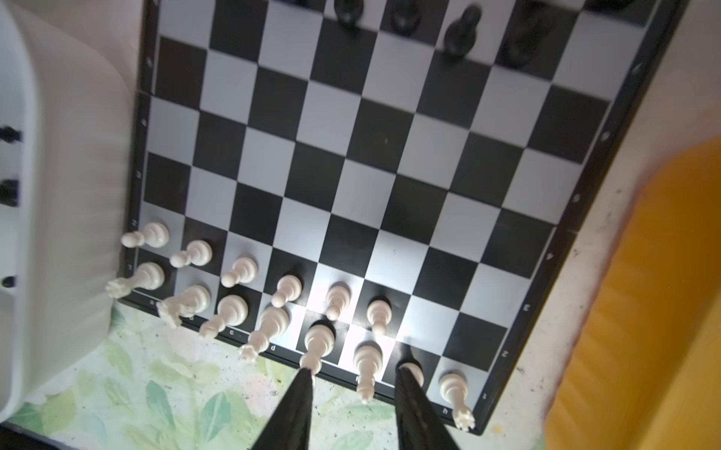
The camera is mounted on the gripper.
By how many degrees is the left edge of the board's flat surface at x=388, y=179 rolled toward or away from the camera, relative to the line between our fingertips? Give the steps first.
Normal (right, down, forward): (-0.09, 0.15, -0.99)
Line between the fingertips: (1.00, 0.00, 0.04)
Result: away by 7 deg
